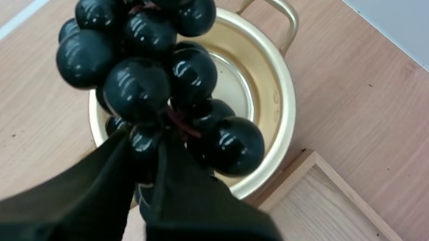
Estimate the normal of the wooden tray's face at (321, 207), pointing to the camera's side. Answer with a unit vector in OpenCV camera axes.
[0.02, -0.06, -1.00]
